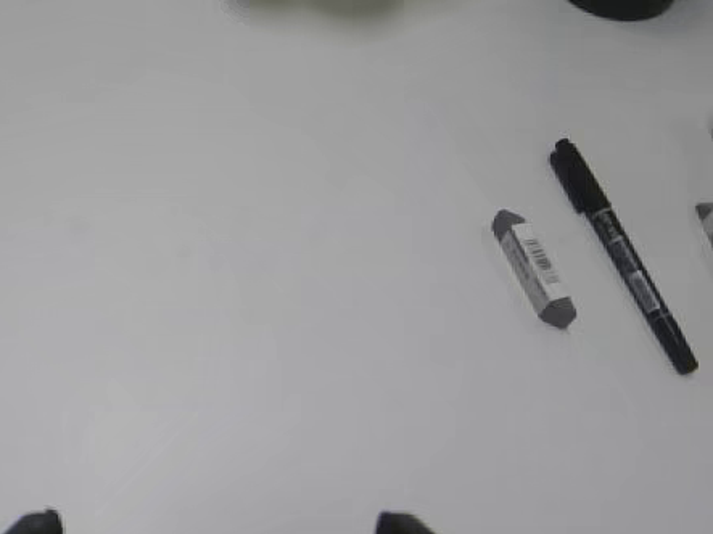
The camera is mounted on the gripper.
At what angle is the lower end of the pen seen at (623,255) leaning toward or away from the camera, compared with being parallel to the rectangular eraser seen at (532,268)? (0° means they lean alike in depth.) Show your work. Ends: lower (691,372); upper (557,142)
Axis, upper to lower (right, down, forward): [0.33, 0.82, -0.46]
Other ends: lower (565,327); upper (500,211)
Other axis, upper to lower: [0.36, 0.81, -0.47]
Result: 0°
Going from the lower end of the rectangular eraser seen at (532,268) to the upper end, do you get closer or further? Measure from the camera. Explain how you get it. Ends: upper (500,211); lower (565,327)
Axis, lower to upper (right, down, forward): [-0.36, -0.81, 0.47]
Result: further
